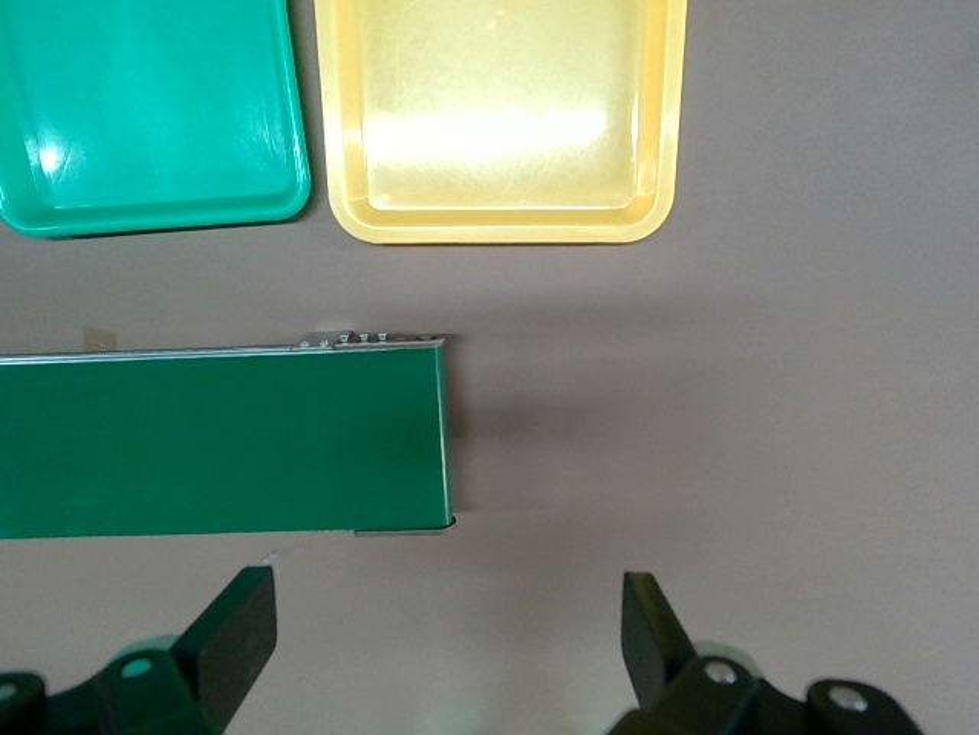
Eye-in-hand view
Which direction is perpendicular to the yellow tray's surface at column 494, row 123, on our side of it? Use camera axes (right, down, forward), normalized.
(-0.02, 0.26, -0.96)
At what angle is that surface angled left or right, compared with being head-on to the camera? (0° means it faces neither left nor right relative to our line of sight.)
0 degrees
